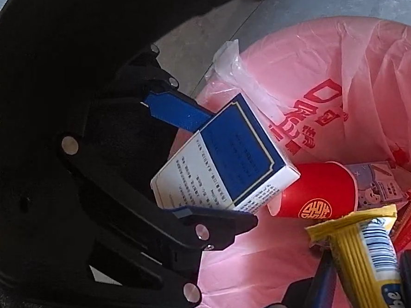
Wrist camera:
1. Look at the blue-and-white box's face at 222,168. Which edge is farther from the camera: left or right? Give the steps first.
Normal (right, down, forward): x=-0.62, y=-0.32, z=-0.72
Result: the left edge
